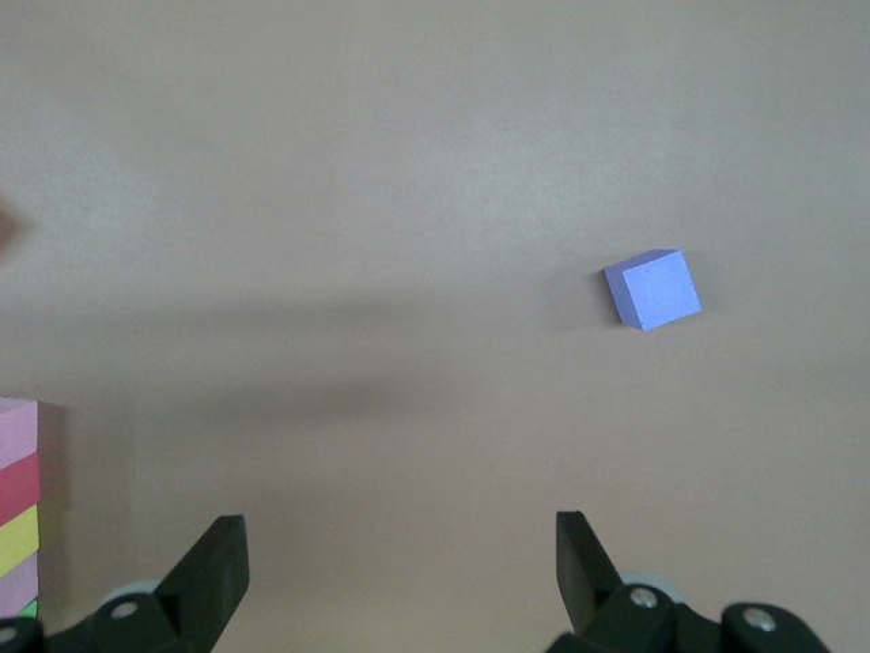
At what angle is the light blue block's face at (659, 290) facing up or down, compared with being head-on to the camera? 4 degrees down
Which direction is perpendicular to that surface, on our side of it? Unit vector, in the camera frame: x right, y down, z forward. x=-0.03, y=0.13, z=-0.99
